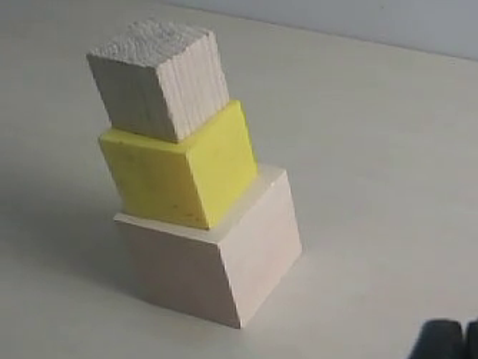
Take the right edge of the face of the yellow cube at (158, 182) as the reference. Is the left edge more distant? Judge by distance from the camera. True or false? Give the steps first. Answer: Normal (right, down, forward): [-0.48, 0.59, -0.65]
Result: true
